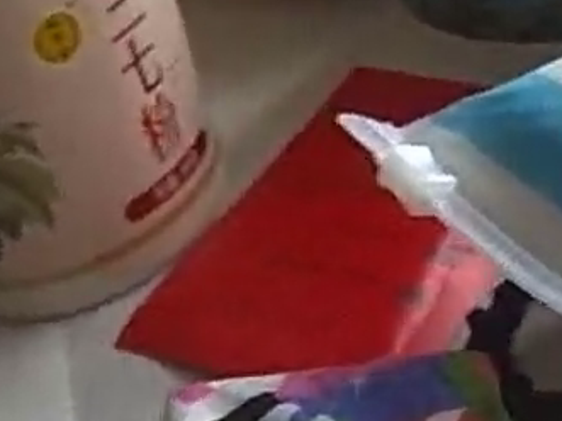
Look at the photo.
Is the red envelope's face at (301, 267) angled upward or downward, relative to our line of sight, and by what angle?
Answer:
Up by 51°
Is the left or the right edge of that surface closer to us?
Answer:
Right
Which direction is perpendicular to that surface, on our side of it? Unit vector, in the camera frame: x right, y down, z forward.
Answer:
(-0.28, -0.77, -0.57)
